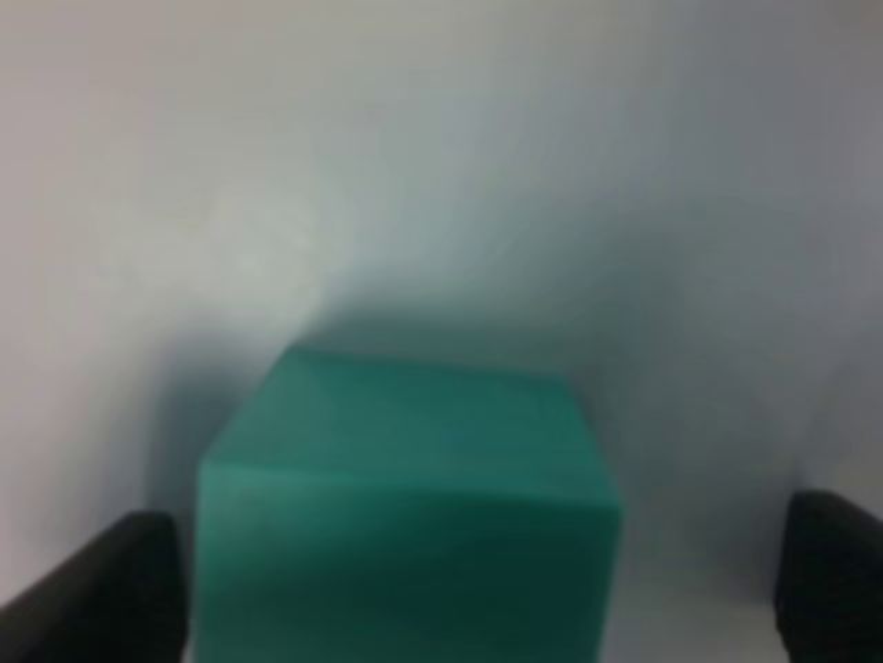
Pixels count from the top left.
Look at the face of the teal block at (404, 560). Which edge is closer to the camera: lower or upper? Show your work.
Normal (right, down, forward): (0.01, 0.19, -0.98)
Result: the upper edge
